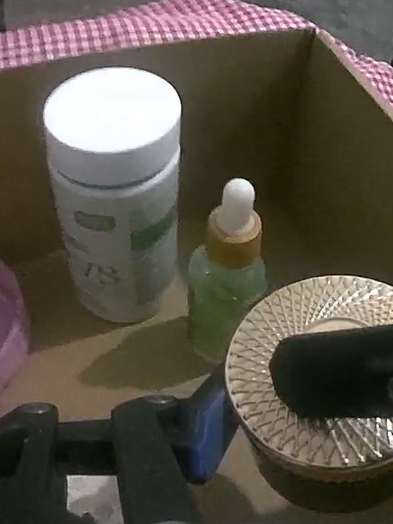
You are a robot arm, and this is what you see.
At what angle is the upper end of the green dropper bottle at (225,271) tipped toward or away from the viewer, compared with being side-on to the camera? toward by 42°
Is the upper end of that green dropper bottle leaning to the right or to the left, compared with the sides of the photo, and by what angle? right by 13°
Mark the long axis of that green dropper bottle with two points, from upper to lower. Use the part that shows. (247,179) and (204,362)
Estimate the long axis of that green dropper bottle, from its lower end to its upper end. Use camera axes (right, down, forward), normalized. (0.15, -0.75, -0.65)
